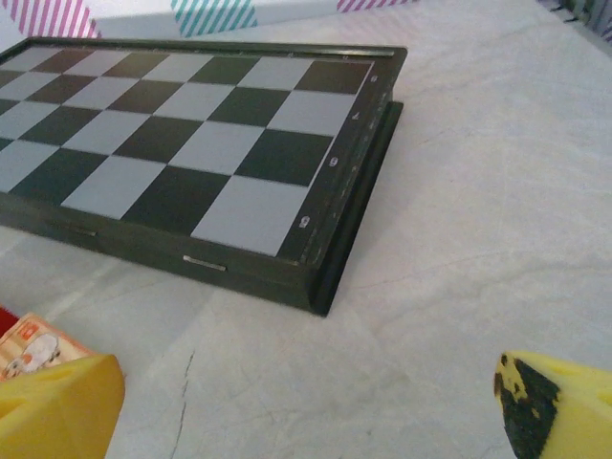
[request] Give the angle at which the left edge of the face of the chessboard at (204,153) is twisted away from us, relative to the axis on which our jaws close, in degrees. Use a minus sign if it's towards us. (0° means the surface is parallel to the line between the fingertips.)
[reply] 6
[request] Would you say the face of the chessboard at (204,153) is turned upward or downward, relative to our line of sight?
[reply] up
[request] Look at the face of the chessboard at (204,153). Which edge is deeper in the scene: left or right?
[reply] left
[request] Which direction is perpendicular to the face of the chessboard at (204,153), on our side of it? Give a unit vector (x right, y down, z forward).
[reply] x=-0.12, y=-0.65, z=-0.75
